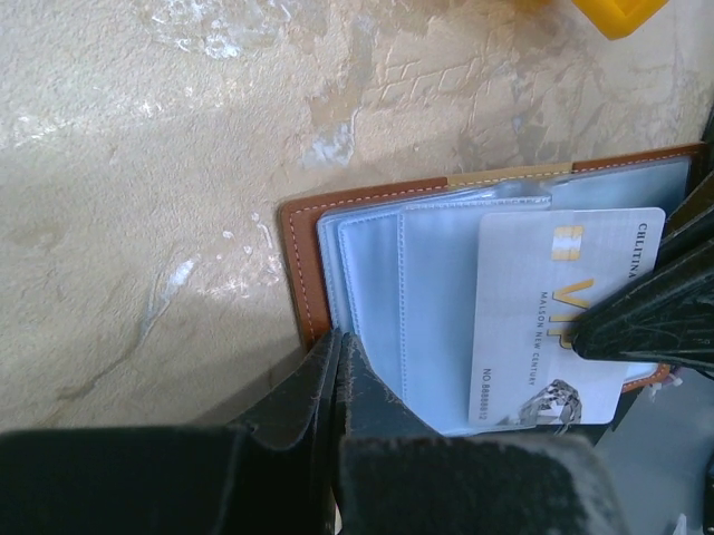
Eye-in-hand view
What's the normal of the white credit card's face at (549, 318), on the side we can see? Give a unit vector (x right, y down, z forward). x=-0.06, y=0.42, z=-0.90
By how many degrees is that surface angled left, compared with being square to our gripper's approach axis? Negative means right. 3
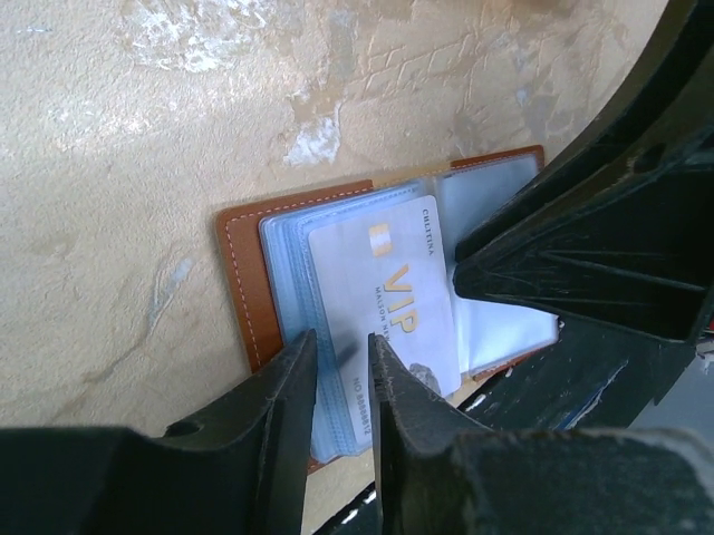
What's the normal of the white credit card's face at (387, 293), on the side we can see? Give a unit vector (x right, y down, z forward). x=0.50, y=0.13, z=-0.86
